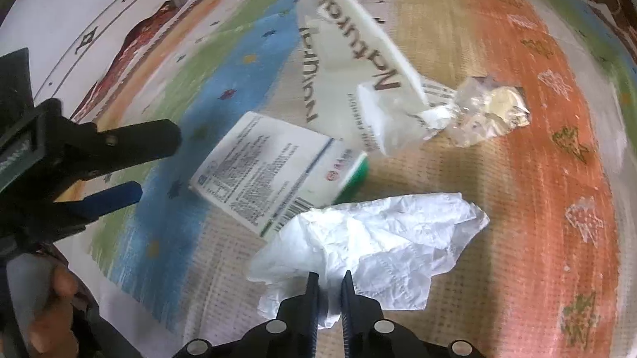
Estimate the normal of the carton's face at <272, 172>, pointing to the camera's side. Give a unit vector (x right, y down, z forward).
(-0.26, -0.49, -0.83)
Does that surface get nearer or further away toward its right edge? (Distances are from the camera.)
Nearer
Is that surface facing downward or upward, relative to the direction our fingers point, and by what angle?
Upward by 36 degrees
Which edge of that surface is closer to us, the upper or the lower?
The lower edge
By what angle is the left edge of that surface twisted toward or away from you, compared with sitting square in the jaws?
Away from me by 13 degrees
